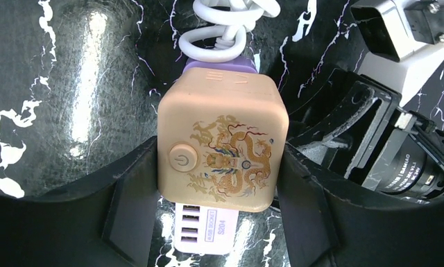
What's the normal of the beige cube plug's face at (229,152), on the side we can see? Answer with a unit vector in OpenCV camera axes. x=-0.01, y=0.37, z=-0.93
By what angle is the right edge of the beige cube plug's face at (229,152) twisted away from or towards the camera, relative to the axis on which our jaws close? Towards the camera by 1 degree.
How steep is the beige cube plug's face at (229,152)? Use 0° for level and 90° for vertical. 16 degrees.
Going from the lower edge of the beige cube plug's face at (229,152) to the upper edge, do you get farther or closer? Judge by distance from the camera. Closer.
